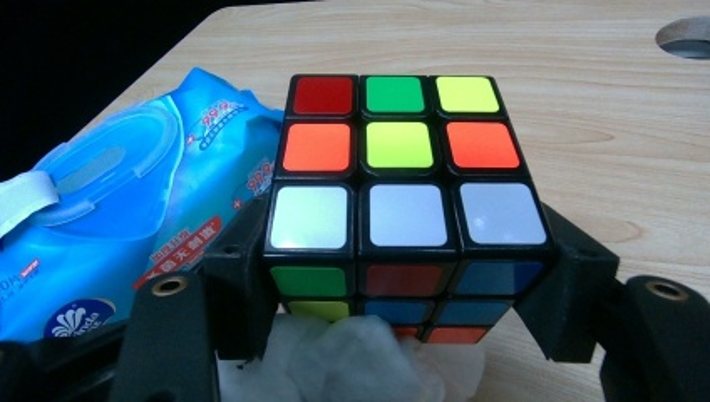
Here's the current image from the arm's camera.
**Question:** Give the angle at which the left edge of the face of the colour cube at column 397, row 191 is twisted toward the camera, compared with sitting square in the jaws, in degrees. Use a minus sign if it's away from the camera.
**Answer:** -1

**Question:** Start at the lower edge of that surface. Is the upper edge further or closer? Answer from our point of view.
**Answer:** Further.

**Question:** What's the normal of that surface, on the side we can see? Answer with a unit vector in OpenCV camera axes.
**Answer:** x=-0.01, y=-0.54, z=-0.84

